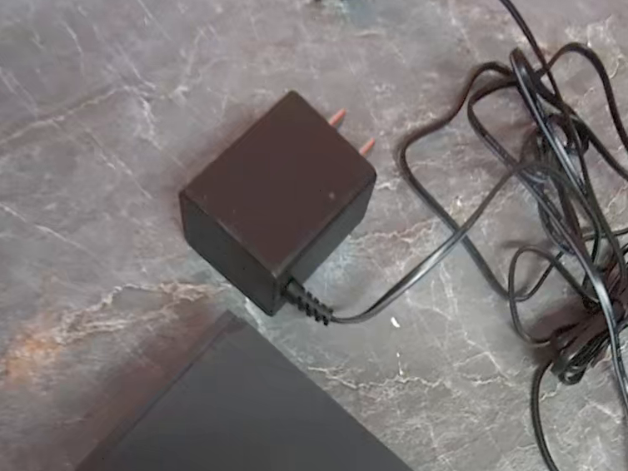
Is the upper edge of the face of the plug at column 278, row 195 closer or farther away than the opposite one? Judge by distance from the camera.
farther away
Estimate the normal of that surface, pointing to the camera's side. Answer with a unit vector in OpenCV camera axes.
x=0.16, y=-0.53, z=-0.83
